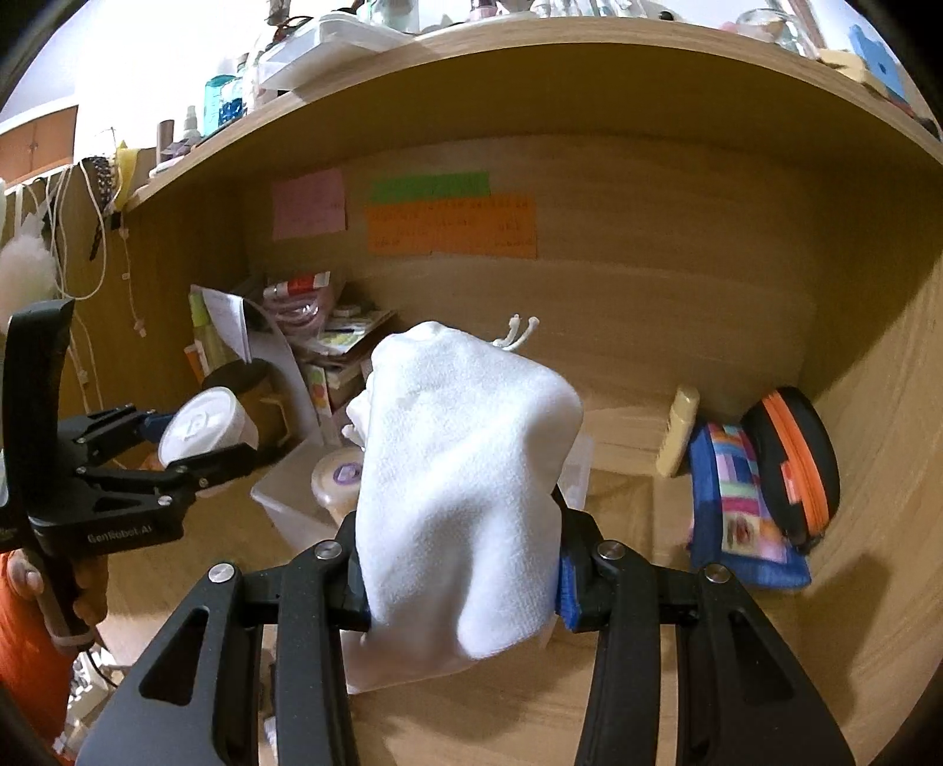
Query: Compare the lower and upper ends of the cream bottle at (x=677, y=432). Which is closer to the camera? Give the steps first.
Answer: Ends: lower (x=662, y=478); upper (x=690, y=386)
Axis, upper to lower (right, down, forward): [0.04, 0.88, 0.48]
Result: Upper.
